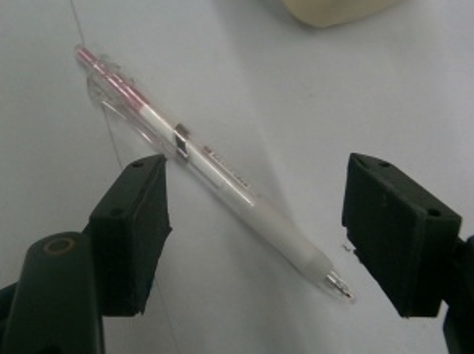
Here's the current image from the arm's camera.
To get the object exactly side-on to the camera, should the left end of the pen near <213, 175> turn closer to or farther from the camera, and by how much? turn it closer to the camera by 3 degrees
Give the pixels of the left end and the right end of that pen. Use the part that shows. <71, 53> and <356, 296>
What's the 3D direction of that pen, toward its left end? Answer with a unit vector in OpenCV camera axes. [-0.76, -0.65, -0.01]
